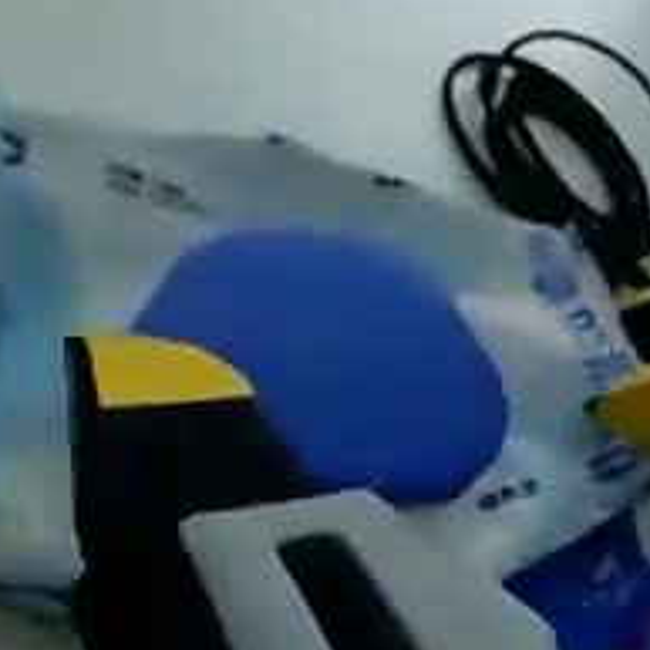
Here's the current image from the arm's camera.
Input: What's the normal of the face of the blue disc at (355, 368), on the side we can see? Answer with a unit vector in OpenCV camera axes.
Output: (0.53, -0.41, -0.74)
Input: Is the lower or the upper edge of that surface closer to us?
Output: lower
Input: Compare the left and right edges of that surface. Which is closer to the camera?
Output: left
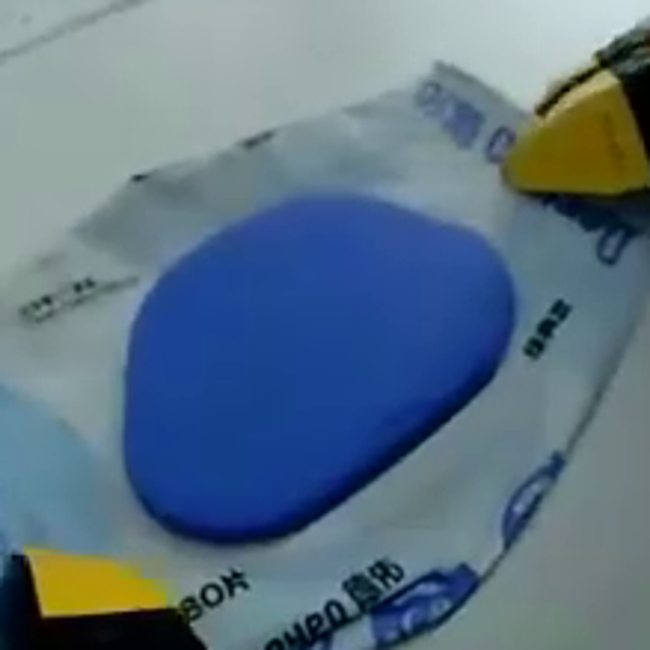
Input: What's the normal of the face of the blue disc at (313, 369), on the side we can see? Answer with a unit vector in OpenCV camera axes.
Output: (0.14, -0.56, -0.82)
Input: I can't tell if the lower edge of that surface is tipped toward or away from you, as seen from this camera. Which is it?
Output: toward
